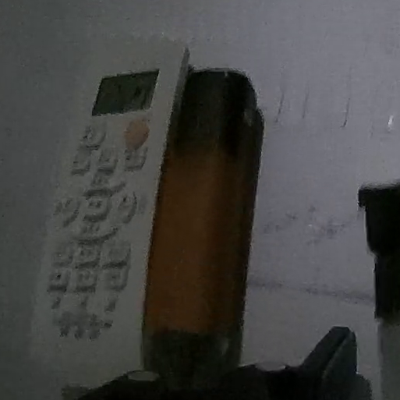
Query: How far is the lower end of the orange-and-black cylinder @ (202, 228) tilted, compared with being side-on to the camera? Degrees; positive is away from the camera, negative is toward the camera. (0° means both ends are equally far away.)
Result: -15
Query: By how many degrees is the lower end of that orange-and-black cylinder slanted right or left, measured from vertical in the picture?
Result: left by 7°
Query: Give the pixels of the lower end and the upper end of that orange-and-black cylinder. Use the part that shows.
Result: (187, 387) and (228, 69)
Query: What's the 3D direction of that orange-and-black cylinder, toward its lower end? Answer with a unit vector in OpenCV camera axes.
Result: (-0.14, 0.95, -0.29)
